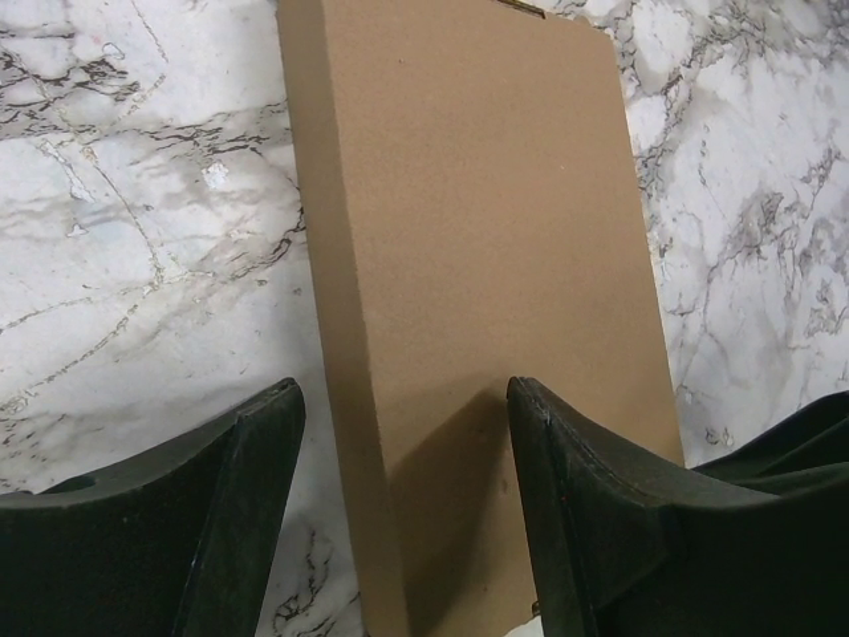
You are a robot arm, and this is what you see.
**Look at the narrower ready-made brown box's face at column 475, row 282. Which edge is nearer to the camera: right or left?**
left

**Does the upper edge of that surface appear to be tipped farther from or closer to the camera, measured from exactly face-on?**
farther

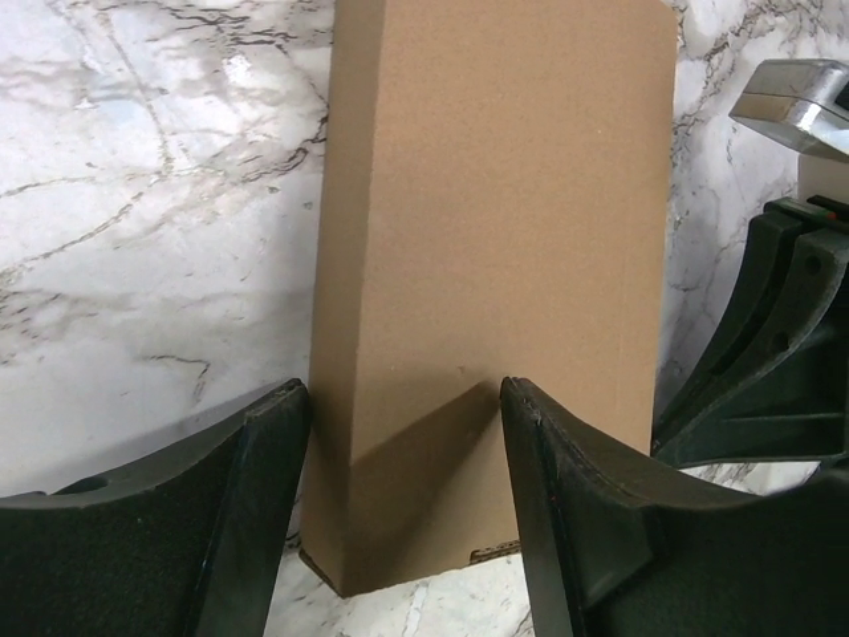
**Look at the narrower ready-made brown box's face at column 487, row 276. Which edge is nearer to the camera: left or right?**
left

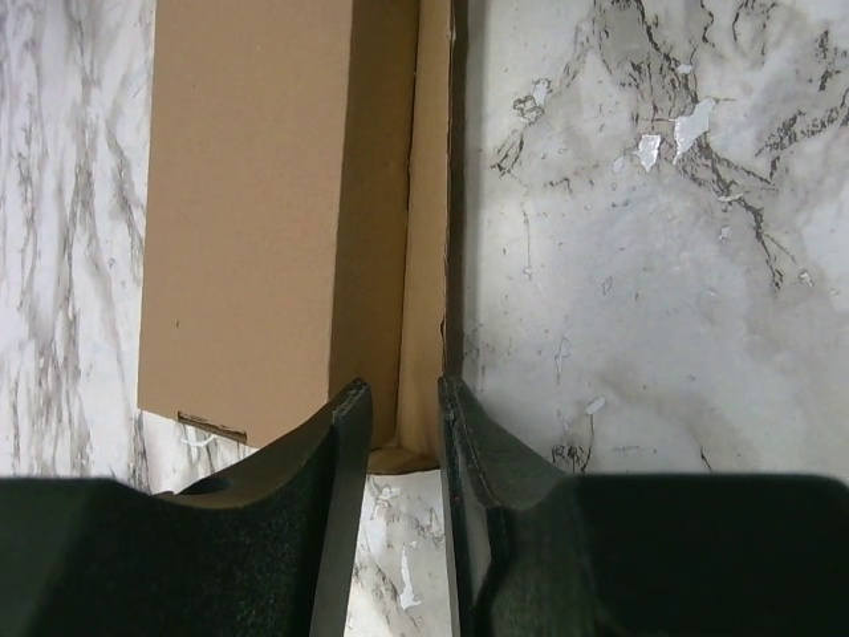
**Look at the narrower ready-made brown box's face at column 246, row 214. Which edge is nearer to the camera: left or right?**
right

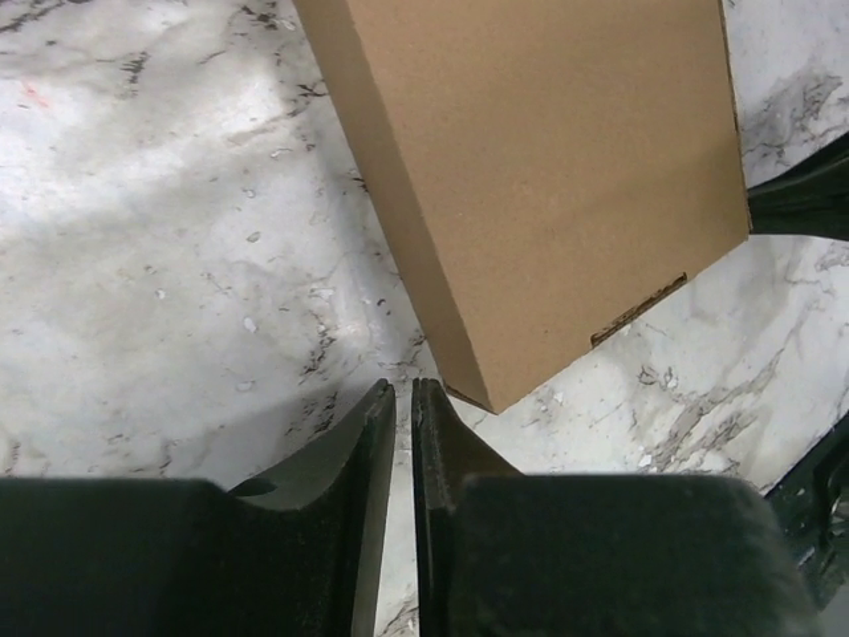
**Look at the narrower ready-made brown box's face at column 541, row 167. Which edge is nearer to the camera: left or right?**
left

